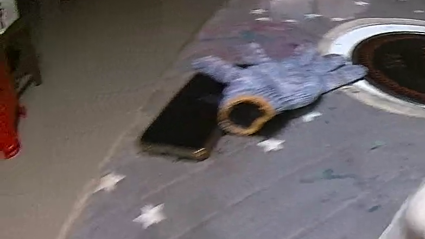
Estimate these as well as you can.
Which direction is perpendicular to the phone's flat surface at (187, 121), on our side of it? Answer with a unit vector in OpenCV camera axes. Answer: [-0.14, -0.83, -0.54]
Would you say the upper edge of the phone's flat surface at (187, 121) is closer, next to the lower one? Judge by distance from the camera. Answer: No
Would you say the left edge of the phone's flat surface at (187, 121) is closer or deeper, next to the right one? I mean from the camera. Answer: Deeper
